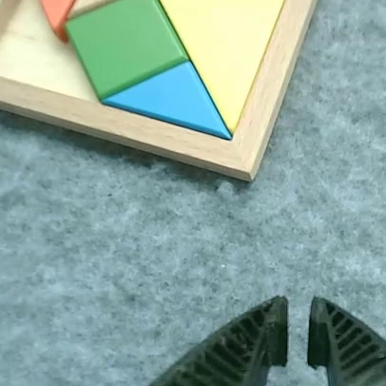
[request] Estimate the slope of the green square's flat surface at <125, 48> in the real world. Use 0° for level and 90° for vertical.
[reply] 1 degree
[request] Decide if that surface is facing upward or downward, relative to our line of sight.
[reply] Up
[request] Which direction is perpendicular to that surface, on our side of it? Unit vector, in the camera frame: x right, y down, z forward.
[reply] [-0.24, -0.30, -0.92]
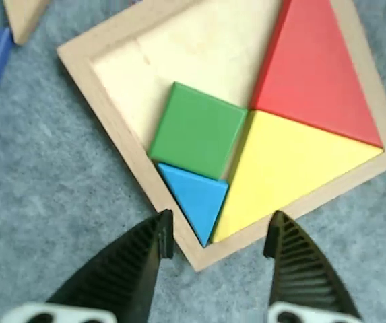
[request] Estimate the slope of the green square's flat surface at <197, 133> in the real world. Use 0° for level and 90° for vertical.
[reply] 1 degree
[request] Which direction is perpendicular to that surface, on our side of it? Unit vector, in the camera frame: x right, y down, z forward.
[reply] [0.08, 0.23, -0.97]
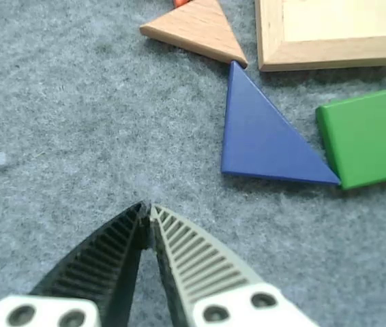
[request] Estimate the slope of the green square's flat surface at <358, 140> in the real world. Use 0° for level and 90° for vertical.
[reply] 4 degrees
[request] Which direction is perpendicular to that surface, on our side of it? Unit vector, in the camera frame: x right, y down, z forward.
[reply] [-0.04, -0.07, -1.00]
